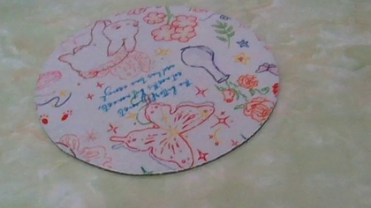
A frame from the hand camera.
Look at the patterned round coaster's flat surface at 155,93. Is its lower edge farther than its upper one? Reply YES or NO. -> NO
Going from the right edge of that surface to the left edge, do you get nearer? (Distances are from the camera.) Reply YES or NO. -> NO
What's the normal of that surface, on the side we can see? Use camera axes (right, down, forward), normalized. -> (-0.10, -0.71, -0.69)
